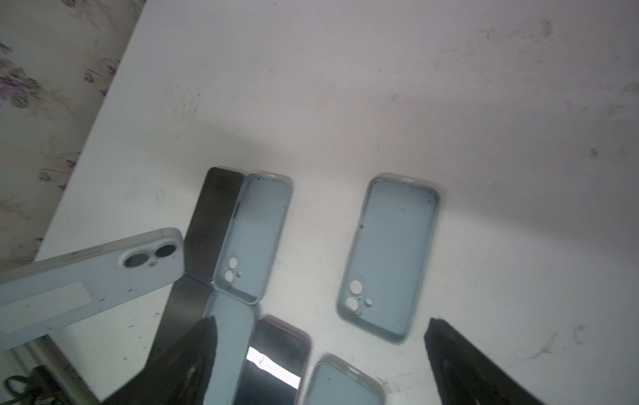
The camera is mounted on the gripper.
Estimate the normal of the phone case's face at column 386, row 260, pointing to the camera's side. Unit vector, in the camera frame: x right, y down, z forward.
[-0.34, -0.20, -0.92]
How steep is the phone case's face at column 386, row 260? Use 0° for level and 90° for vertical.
0°
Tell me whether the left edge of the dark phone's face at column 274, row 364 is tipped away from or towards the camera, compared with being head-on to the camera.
away
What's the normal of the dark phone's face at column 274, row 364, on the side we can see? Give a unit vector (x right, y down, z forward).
[-0.33, -0.19, -0.92]
